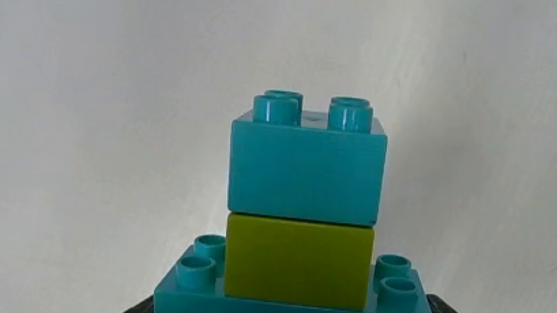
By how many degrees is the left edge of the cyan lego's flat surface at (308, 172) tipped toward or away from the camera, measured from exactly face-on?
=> 4° away from the camera
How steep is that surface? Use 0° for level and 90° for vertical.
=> 11°
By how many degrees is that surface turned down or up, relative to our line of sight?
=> 6° down
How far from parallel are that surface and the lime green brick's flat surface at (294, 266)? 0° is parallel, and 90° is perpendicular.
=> 6°
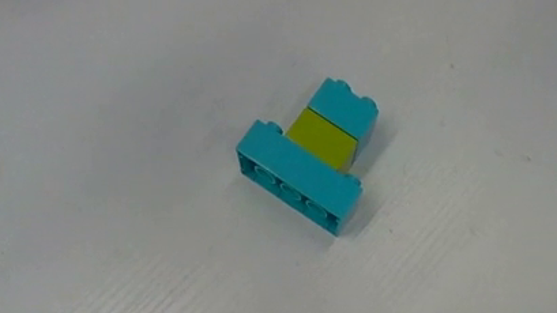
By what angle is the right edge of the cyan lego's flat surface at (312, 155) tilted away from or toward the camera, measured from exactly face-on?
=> 4° away from the camera
